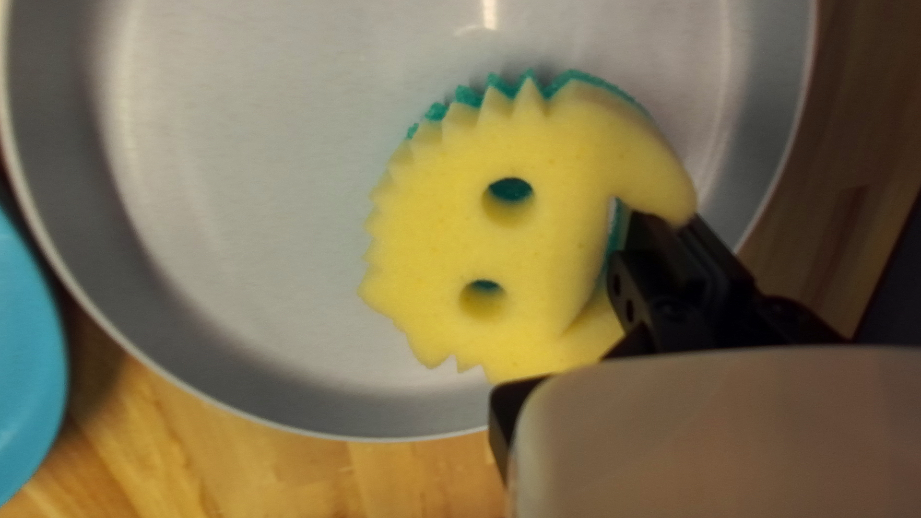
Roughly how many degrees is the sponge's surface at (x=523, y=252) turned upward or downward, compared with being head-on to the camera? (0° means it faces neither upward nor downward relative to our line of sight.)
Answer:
down by 26°
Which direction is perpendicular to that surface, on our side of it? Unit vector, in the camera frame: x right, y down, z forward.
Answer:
[-0.07, 0.45, -0.89]
